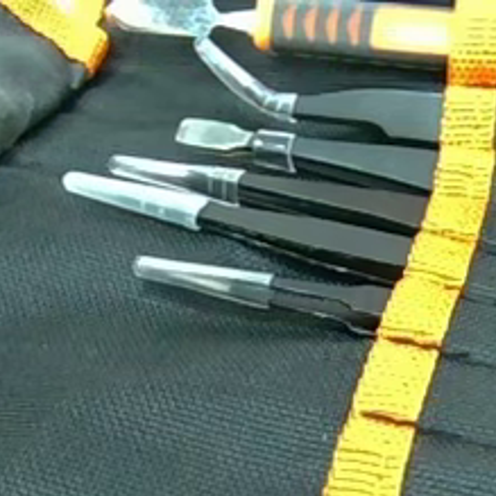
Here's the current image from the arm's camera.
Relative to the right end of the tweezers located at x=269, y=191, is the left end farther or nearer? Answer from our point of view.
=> farther
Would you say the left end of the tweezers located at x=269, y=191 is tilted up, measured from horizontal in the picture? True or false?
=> true
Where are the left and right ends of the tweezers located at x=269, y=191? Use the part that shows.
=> x=109, y=163 and x=424, y=218
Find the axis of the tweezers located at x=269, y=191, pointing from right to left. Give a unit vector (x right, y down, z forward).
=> [-0.94, -0.16, 0.30]
